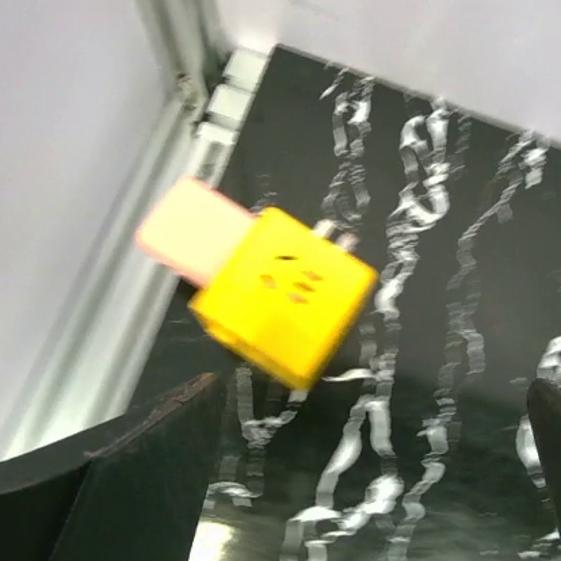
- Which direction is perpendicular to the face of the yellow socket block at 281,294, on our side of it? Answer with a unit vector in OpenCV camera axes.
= (-0.01, -0.30, -0.95)
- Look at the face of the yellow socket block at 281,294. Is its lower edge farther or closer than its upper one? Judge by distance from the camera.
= Closer
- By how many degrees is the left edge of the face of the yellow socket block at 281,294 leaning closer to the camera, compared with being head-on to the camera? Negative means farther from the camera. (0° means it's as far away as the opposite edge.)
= -1
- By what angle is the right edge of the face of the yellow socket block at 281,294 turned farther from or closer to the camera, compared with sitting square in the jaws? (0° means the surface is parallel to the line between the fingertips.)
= Farther by 9°
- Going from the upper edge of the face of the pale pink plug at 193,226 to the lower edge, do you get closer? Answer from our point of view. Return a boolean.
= True
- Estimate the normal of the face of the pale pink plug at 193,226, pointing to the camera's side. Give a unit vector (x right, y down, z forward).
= (-0.01, -0.31, -0.95)
